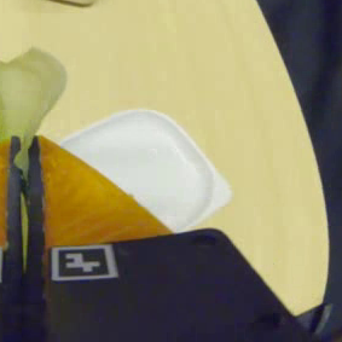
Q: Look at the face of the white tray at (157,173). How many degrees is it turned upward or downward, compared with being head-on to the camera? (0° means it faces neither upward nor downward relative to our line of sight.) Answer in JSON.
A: {"direction": "up", "degrees": 21}
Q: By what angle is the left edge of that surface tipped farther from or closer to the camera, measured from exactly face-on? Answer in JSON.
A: {"direction": "closer", "degrees": 22}
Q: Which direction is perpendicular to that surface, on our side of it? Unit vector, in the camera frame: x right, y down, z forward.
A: [0.38, -0.34, -0.86]
